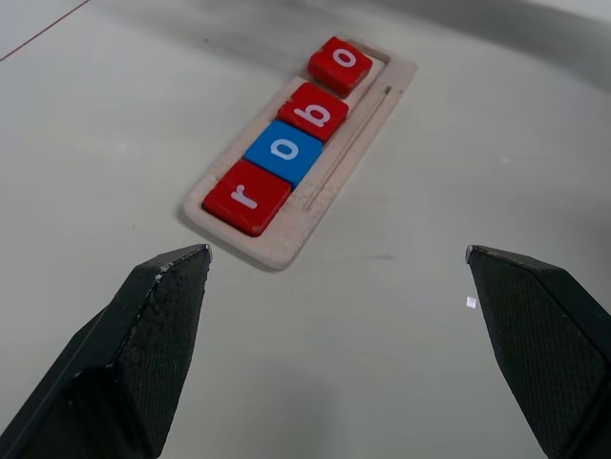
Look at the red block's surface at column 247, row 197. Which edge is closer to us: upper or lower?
Lower
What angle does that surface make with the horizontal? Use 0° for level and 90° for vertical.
1°
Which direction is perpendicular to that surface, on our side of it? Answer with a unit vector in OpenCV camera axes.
(0.14, -0.46, -0.88)
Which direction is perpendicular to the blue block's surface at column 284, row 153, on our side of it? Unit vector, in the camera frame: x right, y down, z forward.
(0.14, -0.46, -0.88)
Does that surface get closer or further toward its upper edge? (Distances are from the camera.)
Further
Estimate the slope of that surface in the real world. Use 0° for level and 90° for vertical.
1°
